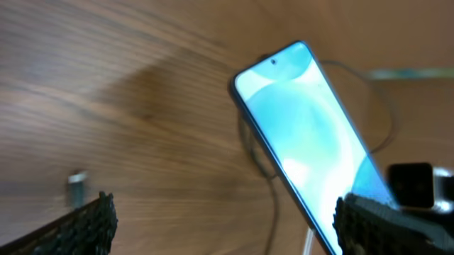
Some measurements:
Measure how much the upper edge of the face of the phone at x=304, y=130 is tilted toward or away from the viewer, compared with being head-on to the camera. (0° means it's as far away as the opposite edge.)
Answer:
away by 7 degrees
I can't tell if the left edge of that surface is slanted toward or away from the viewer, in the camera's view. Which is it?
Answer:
toward
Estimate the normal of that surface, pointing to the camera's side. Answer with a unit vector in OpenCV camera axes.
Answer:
(0.38, -0.11, -0.92)
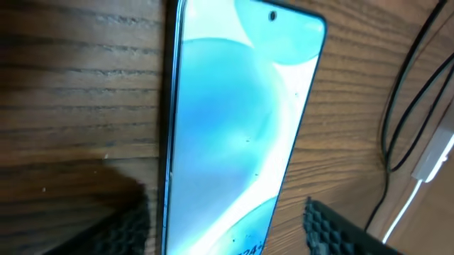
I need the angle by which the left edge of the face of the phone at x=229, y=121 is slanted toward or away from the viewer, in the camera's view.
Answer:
toward by 38 degrees
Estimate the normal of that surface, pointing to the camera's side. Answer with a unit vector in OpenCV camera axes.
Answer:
(0.56, 0.39, -0.73)
